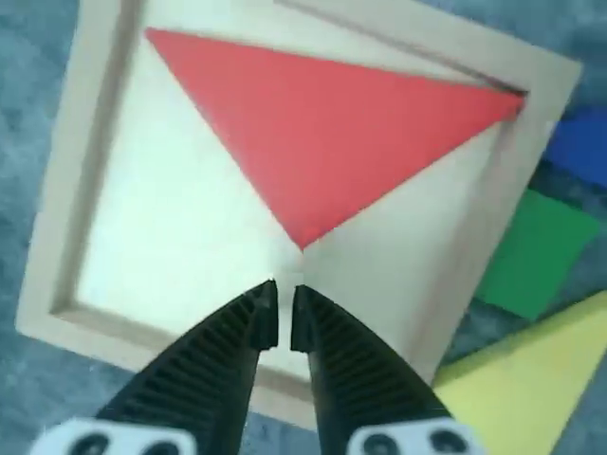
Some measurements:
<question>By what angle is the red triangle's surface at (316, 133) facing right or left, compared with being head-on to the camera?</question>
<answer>0°</answer>
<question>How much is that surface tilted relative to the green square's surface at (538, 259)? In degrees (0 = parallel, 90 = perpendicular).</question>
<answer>3°</answer>
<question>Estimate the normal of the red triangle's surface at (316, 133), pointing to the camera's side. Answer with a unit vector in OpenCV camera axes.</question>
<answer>(-0.03, 0.25, -0.97)</answer>
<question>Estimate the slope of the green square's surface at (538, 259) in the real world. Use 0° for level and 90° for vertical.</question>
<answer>1°</answer>
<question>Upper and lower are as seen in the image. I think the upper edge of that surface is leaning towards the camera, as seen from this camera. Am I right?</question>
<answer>yes</answer>
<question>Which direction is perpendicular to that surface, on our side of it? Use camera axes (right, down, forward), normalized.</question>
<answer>(-0.04, 0.29, -0.96)</answer>
